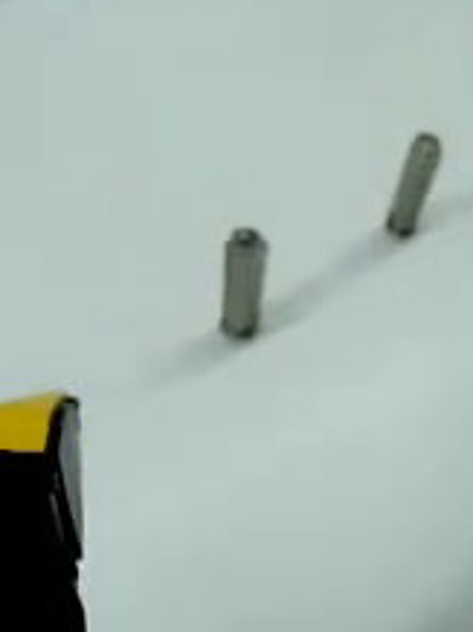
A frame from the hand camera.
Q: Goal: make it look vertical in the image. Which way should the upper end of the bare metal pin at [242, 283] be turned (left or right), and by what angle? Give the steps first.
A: Ends: upper [247, 229]; lower [238, 337]
Result: turn it 5° left
